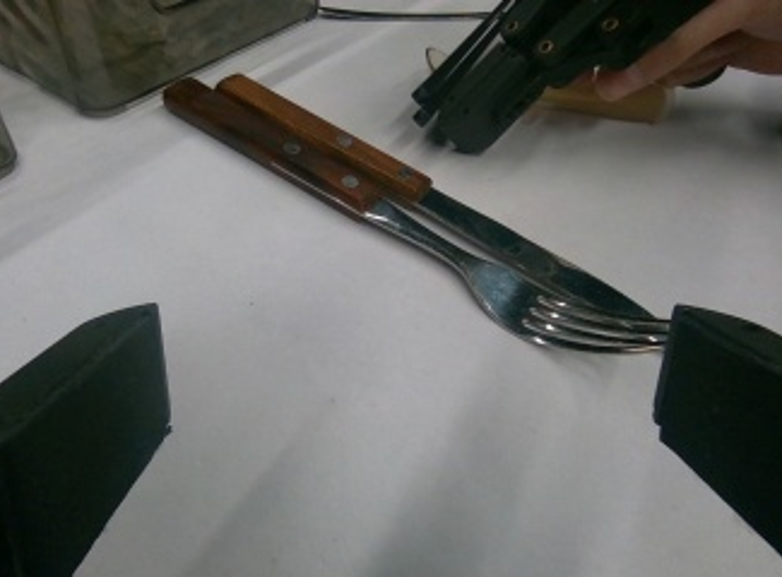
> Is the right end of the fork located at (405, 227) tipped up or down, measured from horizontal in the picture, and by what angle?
32° down
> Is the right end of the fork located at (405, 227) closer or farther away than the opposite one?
closer
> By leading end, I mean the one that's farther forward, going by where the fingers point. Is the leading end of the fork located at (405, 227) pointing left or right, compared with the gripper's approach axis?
left
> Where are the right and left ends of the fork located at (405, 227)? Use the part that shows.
(642, 375) and (169, 82)
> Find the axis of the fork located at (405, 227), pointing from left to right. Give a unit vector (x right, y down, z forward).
[0.82, 0.54, -0.19]
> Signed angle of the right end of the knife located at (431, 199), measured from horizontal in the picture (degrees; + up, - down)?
-31
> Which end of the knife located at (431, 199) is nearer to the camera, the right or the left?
right
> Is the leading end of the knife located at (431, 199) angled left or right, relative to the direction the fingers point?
left
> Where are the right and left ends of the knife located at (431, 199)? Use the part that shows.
(644, 326) and (222, 75)
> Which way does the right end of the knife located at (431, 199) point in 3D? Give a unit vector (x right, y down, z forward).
[0.82, 0.54, -0.18]
